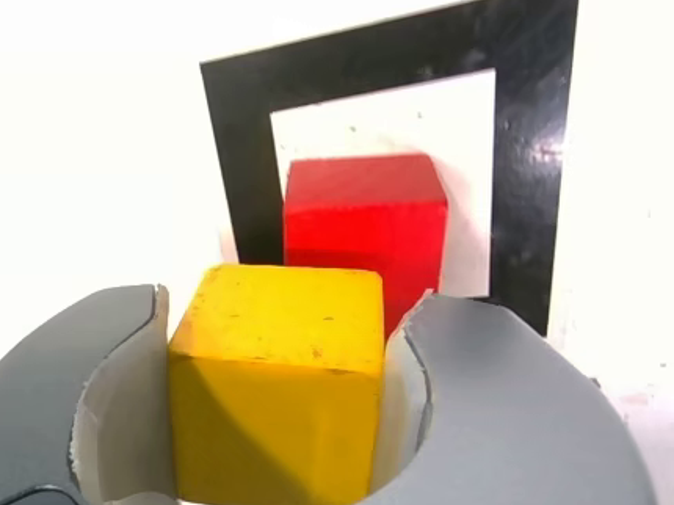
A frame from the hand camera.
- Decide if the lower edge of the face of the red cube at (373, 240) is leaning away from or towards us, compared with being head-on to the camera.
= Away
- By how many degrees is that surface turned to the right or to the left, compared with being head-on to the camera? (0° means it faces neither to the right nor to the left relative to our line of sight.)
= 3° right
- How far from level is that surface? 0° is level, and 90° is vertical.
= 4°
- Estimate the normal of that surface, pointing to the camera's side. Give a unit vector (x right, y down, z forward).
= [0.00, 0.35, -0.94]
